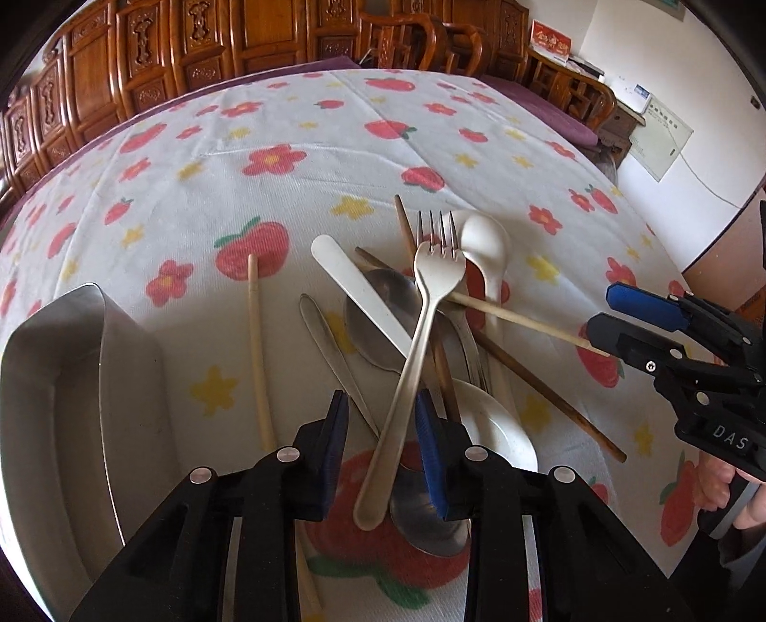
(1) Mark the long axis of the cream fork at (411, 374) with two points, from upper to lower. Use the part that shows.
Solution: (450, 216) and (364, 530)
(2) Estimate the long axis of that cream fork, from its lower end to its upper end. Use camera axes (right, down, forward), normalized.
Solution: [0.27, -0.92, 0.27]
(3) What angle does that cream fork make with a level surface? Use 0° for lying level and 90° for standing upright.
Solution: 14 degrees
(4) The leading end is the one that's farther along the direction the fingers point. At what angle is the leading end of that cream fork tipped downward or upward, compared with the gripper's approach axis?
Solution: up by 61 degrees
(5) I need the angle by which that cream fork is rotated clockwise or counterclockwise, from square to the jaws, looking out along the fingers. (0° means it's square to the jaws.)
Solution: CW by 18 degrees
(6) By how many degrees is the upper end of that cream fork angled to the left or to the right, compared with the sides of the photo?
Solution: right by 15 degrees
